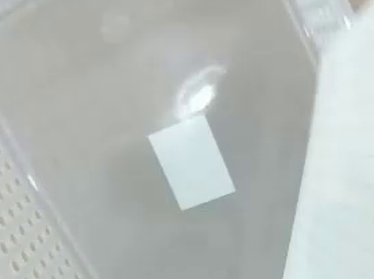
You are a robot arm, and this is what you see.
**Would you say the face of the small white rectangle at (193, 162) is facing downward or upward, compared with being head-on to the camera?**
downward

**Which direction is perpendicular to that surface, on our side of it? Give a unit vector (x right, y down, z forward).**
(-0.09, 0.22, -0.97)

